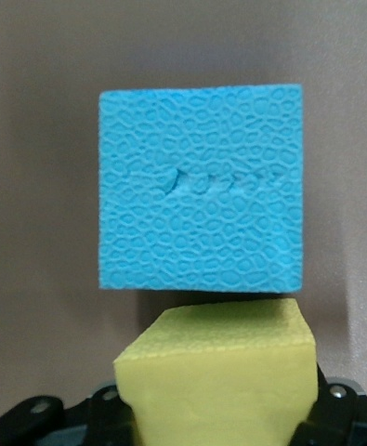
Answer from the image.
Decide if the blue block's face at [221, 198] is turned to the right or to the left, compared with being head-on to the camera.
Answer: left
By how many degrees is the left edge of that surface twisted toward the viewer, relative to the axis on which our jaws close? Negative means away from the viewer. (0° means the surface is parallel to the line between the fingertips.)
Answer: -4
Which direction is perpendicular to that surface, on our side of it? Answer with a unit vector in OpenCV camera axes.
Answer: (-0.25, 0.00, -0.97)
